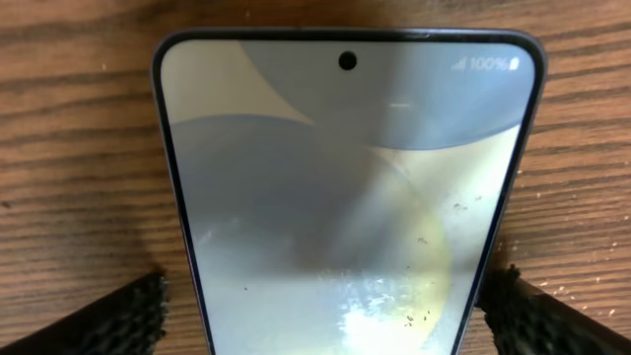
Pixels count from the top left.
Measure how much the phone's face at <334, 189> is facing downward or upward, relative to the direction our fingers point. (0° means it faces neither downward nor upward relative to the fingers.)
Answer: 0 deg
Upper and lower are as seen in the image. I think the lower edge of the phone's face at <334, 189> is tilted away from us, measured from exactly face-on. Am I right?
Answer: yes
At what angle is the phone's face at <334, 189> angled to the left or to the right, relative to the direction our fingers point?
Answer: 1 deg to the right
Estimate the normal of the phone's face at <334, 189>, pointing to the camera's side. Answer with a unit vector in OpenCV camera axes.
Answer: (0.02, 0.44, -0.90)
